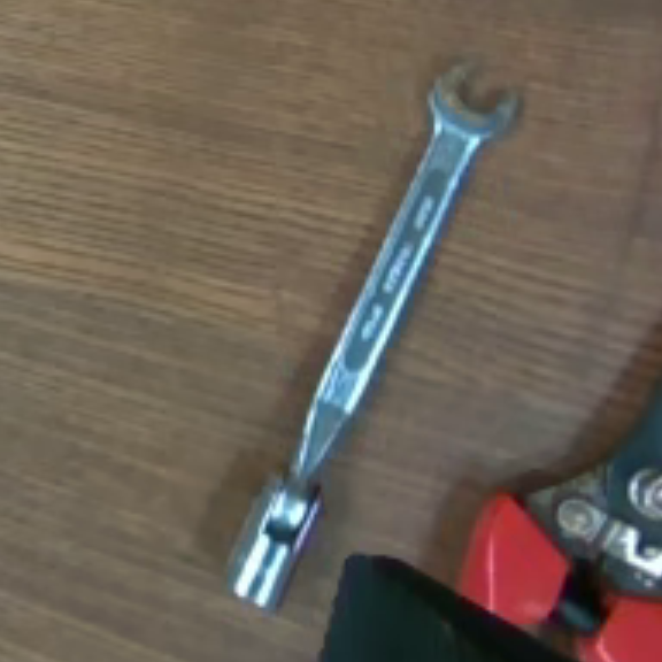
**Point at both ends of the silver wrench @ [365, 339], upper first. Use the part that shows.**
[489, 69] and [244, 599]

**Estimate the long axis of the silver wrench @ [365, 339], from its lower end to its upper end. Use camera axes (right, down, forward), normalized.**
[0.41, -0.91, 0.10]

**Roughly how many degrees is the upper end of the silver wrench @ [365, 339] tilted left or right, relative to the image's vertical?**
right by 25 degrees

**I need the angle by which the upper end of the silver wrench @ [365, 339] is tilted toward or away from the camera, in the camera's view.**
away by 6 degrees

